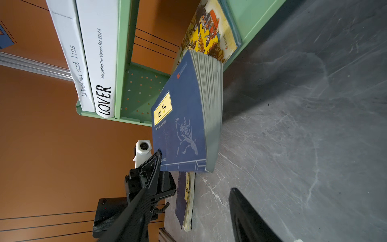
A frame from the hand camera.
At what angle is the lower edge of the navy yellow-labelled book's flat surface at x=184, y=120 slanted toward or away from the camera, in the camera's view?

toward by 3°

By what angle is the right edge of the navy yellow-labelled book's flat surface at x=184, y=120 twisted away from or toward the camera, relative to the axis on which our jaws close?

toward by 60°

